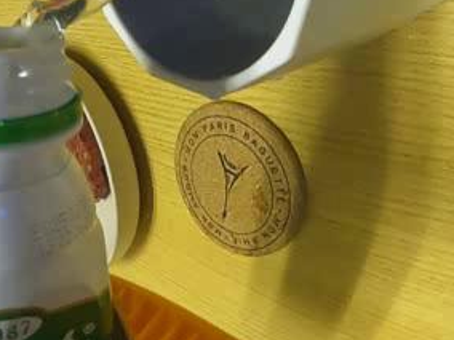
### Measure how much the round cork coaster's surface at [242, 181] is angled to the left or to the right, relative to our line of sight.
left by 47°

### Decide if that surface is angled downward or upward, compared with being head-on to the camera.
down

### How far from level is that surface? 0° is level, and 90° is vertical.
2°

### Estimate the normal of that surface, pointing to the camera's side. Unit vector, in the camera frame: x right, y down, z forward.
(-0.71, 0.28, -0.64)

